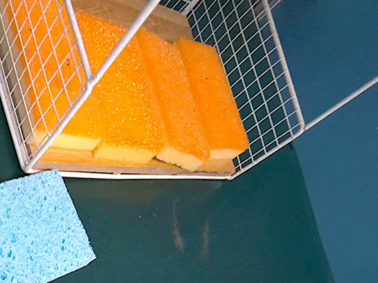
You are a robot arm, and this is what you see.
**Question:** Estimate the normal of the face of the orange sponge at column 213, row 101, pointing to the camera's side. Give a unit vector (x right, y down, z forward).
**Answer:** [0.75, -0.49, -0.44]

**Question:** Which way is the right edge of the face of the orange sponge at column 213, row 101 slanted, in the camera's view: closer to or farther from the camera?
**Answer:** farther from the camera

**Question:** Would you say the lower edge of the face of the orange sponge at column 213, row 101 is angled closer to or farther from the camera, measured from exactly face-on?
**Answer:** closer to the camera

